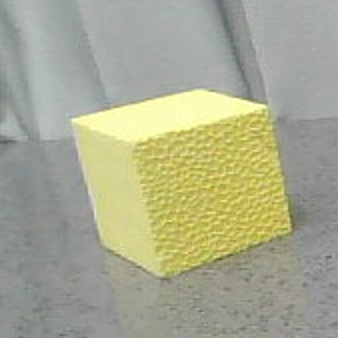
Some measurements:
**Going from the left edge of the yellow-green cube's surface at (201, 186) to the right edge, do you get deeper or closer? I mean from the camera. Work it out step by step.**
Normal (right, down, forward): (0.39, 0.18, -0.90)
Result: Deeper

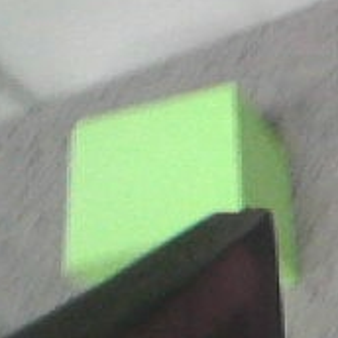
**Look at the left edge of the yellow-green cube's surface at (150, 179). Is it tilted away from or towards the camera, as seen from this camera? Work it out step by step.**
Normal (right, down, forward): (-0.38, -0.48, -0.79)
Result: Away from the camera

